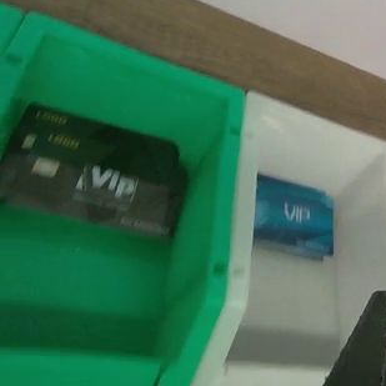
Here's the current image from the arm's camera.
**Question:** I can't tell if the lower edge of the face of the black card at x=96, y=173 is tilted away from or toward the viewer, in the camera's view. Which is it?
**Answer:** toward

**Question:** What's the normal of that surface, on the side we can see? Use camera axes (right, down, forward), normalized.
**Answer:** [0.30, -0.45, -0.84]

